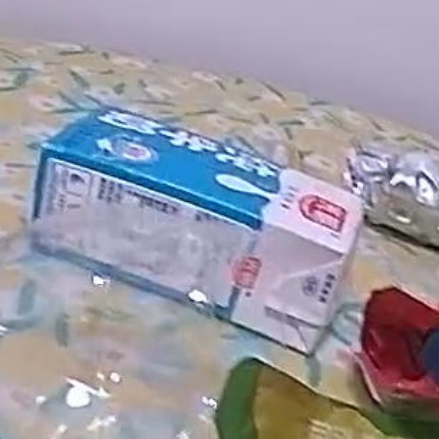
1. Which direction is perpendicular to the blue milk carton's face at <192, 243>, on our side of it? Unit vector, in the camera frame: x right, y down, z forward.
x=-0.22, y=0.33, z=-0.92
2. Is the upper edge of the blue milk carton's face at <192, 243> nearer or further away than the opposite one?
Nearer.
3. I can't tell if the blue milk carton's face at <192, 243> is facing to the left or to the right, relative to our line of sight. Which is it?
Left.
